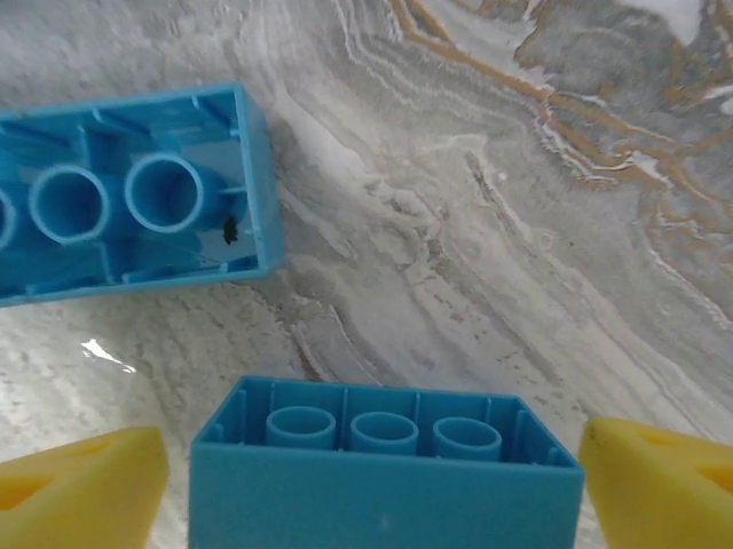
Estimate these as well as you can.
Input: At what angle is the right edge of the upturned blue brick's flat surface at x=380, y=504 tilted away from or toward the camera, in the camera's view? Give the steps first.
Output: Normal (right, down, forward): x=0.02, y=0.06, z=-1.00
Result: 3 degrees away
